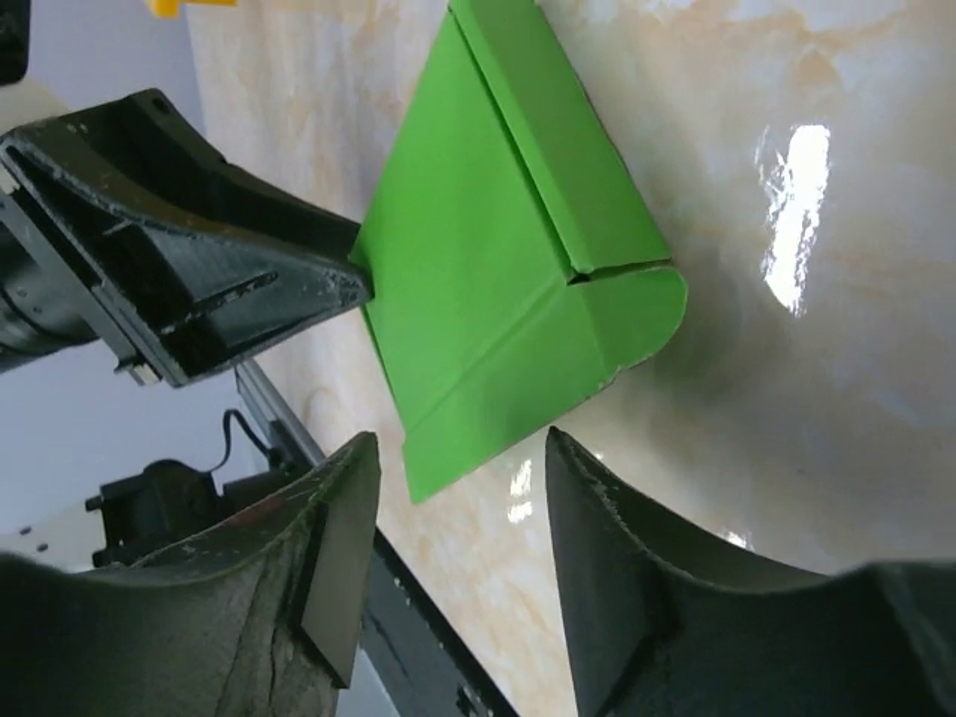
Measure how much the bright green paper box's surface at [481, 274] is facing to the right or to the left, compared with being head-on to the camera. left by 59 degrees
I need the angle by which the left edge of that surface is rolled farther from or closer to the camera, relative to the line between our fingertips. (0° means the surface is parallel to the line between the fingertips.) farther by 60 degrees
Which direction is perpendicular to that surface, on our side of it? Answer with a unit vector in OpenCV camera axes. x=-0.86, y=0.13, z=-0.49
